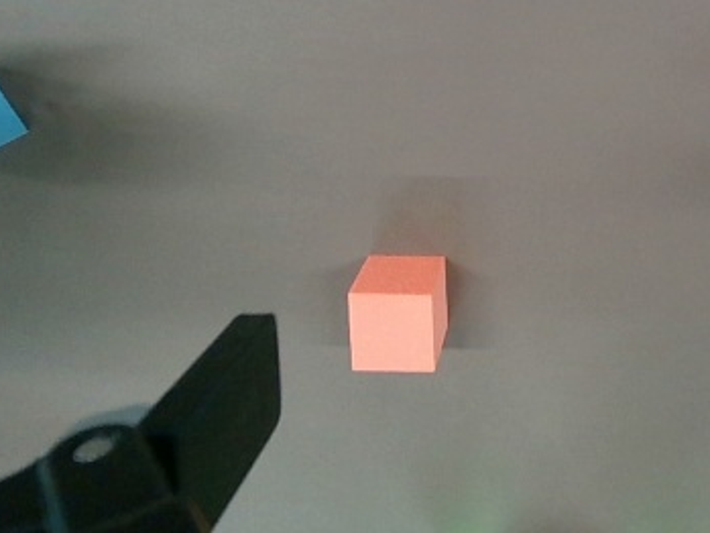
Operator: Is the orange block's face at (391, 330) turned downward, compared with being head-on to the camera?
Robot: yes
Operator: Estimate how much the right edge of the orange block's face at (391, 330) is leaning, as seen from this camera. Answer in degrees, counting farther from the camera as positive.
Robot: -13
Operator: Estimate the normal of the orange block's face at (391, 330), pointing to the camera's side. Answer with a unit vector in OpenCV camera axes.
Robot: [-0.25, 0.43, -0.87]
